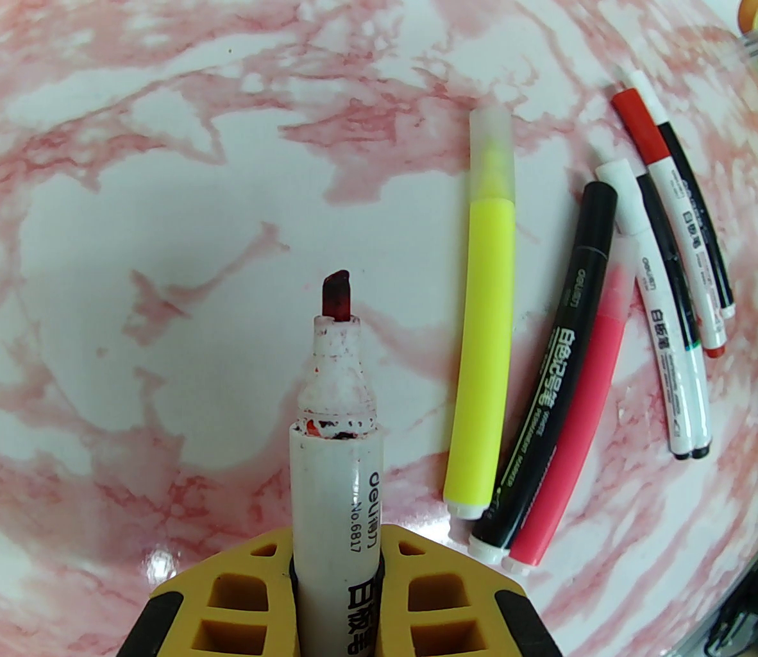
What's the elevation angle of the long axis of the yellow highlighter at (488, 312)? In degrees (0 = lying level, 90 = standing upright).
0°
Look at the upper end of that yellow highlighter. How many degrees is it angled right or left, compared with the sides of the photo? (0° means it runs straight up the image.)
right by 4°
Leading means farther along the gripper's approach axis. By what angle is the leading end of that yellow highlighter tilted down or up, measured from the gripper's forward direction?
up by 60°
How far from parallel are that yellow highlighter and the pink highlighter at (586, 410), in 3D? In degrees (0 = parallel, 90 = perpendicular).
18°
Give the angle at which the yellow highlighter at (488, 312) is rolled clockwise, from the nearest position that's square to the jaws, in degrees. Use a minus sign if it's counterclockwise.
7
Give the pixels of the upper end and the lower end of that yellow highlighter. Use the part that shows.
(489, 106) and (461, 518)
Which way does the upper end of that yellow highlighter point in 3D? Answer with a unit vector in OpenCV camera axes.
x=0.10, y=-0.99, z=0.07
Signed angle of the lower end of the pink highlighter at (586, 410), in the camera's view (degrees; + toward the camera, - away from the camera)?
11
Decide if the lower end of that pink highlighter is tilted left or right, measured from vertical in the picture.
left
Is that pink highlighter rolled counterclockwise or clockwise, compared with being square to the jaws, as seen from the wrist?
clockwise
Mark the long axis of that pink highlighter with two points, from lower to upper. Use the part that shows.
(516, 573) and (625, 236)
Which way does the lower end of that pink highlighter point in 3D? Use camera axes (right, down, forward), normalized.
x=-0.38, y=0.91, z=-0.17
